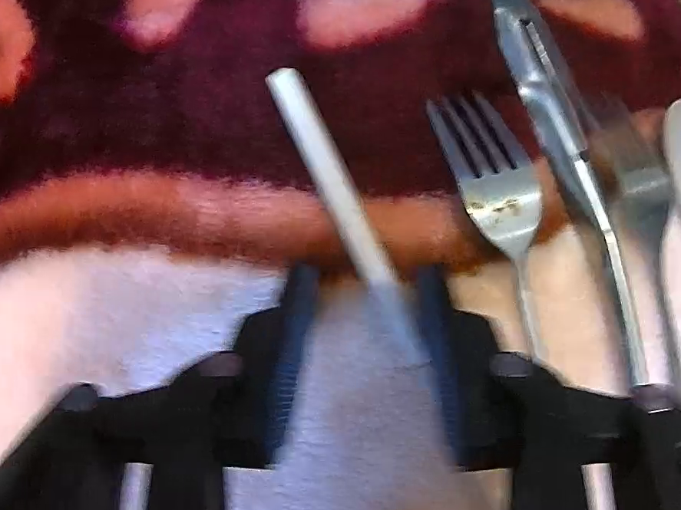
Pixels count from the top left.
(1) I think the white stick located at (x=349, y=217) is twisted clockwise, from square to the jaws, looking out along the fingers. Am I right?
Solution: No
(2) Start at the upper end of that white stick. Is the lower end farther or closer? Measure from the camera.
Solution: Closer
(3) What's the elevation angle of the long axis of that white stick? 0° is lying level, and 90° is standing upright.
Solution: 1 degree
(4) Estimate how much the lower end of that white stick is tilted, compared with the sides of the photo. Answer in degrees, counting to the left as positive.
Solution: -26
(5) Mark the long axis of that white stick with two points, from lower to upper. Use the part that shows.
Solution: (x=422, y=363) and (x=279, y=69)
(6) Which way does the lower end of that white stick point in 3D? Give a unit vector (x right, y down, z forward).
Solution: x=0.43, y=0.90, z=-0.13
